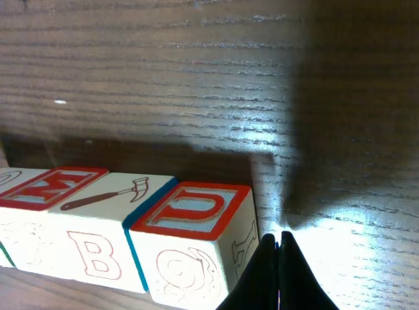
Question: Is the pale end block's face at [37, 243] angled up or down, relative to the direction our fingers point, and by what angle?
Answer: 2° down

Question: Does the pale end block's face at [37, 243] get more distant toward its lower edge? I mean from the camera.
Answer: yes

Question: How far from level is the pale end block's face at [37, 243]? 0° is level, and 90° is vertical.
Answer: 2°

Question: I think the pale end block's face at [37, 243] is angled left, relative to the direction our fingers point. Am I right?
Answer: yes

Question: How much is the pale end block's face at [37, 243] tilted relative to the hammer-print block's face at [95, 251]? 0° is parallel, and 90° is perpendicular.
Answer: 1°

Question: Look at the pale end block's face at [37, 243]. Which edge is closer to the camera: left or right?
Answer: the right edge

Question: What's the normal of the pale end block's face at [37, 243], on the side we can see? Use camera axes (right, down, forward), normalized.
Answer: x=-0.41, y=0.44, z=-0.80

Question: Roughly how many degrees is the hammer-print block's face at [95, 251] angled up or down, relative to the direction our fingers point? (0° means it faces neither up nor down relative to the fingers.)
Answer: 1° down

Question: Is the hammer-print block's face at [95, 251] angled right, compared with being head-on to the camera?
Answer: no

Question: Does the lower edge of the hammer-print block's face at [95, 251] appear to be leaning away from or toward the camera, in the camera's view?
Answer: away from the camera

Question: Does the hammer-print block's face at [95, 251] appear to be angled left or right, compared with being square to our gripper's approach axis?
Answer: left

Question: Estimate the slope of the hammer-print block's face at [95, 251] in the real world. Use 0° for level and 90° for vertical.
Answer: 2°

